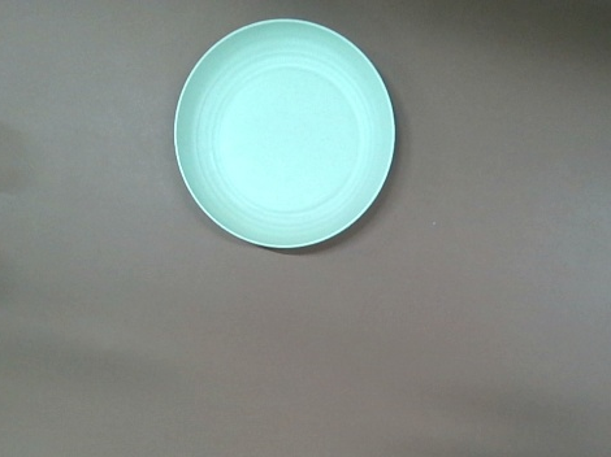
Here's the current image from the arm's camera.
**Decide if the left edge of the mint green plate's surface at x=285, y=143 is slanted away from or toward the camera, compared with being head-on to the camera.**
Away.

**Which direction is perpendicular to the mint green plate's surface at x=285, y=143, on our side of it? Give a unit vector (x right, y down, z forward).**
x=-0.12, y=-0.04, z=-0.99

